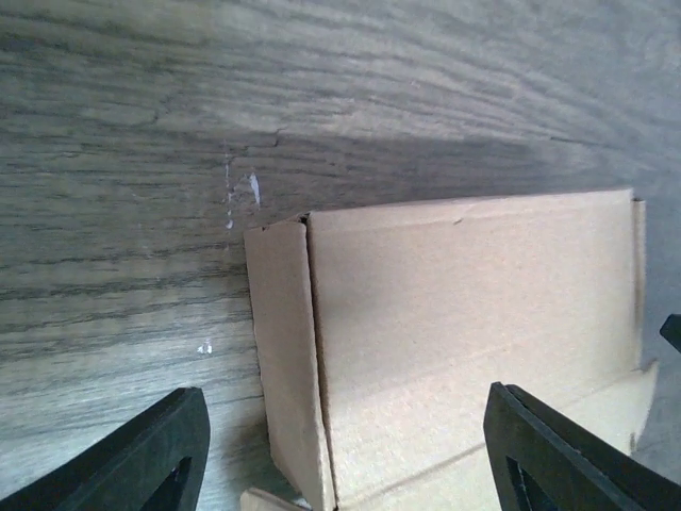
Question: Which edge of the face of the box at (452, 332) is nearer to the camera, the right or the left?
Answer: The left edge

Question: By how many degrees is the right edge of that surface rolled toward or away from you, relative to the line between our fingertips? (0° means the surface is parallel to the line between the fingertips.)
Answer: Away from me by 29 deg

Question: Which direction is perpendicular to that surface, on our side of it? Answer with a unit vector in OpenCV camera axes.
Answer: [0.47, 0.03, -0.88]

